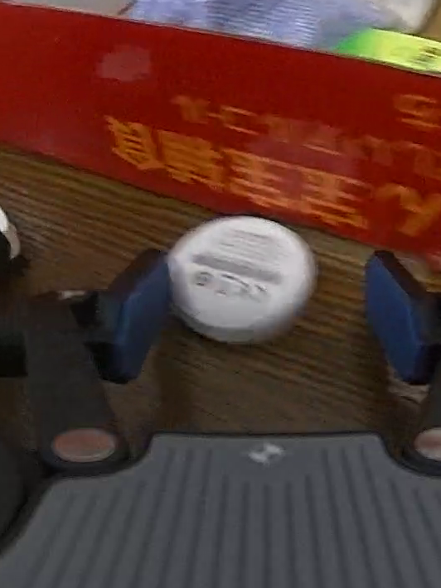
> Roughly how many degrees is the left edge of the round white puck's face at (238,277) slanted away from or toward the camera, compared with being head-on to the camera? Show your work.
Normal (right, down, forward): x=-0.13, y=-0.53, z=-0.83
Result: Away by 8 deg
